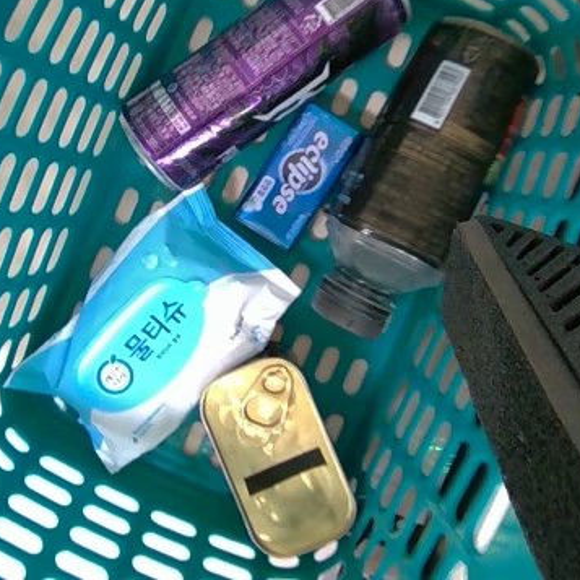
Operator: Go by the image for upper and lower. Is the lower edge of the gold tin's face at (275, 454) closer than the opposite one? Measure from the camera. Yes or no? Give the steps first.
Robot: Normal (right, down, forward): (0.05, 0.17, -0.98)
Result: No
